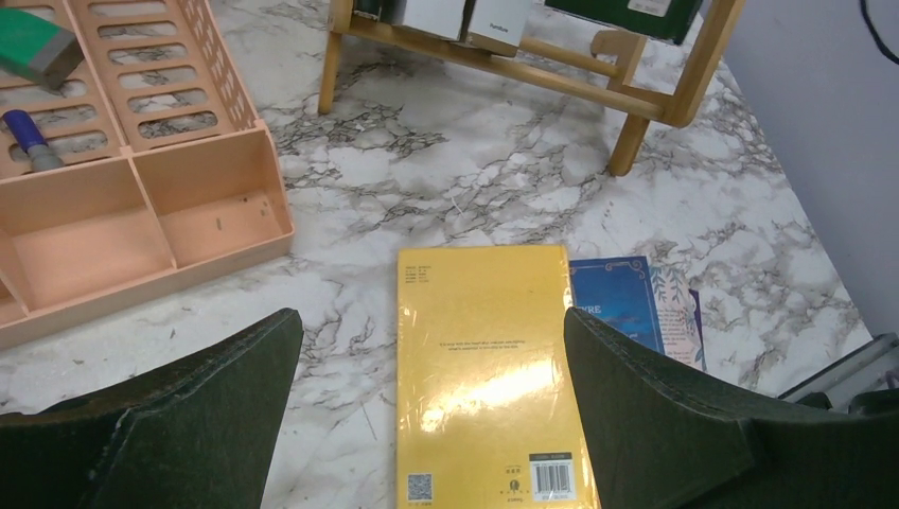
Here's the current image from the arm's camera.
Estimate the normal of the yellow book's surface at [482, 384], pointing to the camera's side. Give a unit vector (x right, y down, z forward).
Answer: [0.01, -0.35, -0.93]
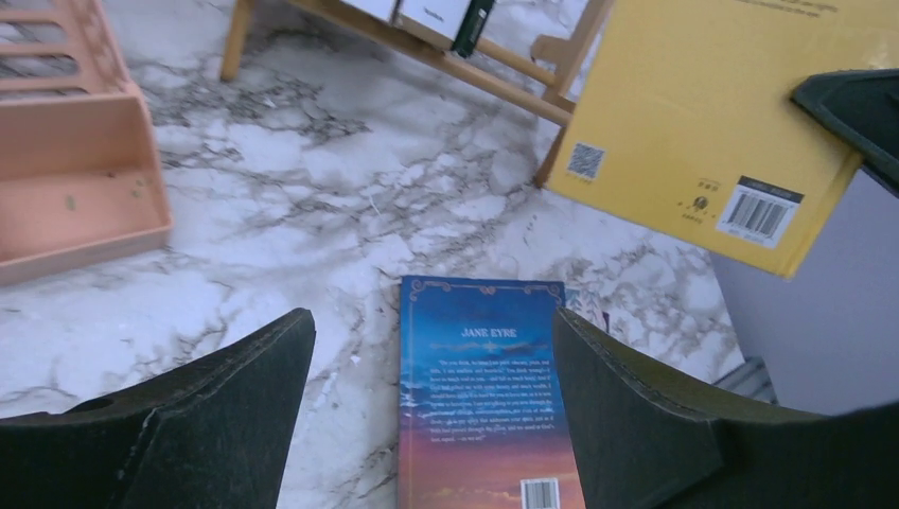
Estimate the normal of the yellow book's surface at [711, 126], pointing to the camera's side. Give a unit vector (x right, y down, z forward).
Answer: [-0.37, 0.18, -0.91]
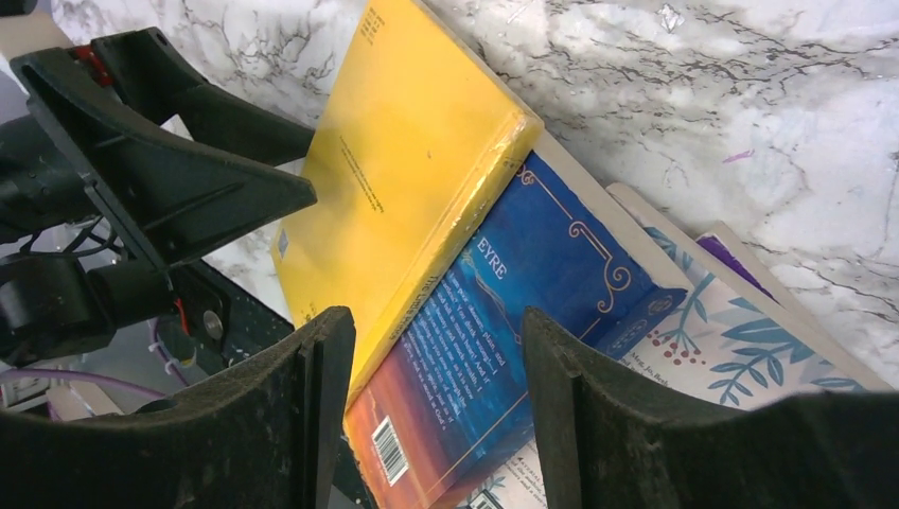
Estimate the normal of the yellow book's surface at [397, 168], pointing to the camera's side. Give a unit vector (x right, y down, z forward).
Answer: [-0.74, -0.02, -0.67]
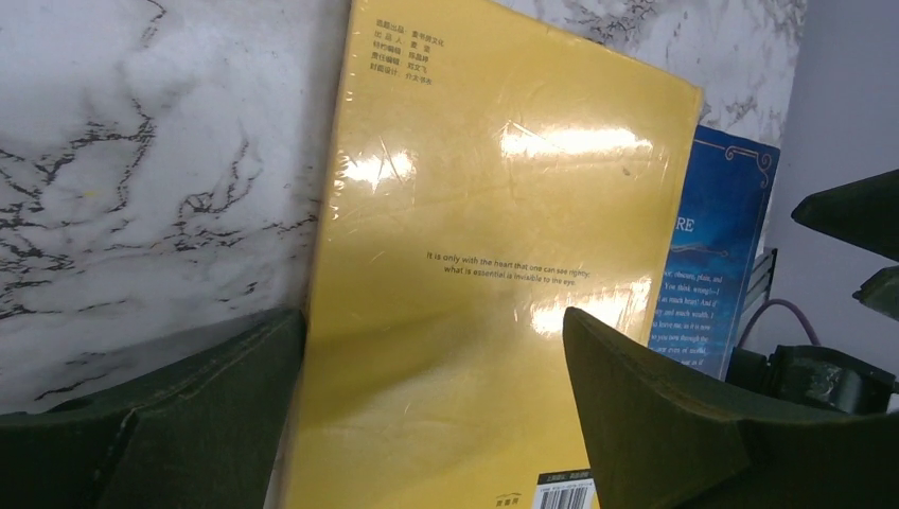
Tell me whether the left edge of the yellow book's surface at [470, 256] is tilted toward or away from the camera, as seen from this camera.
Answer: toward the camera
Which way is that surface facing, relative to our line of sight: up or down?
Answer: down
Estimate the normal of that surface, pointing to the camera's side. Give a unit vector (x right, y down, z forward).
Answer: [0.40, 0.15, -0.90]
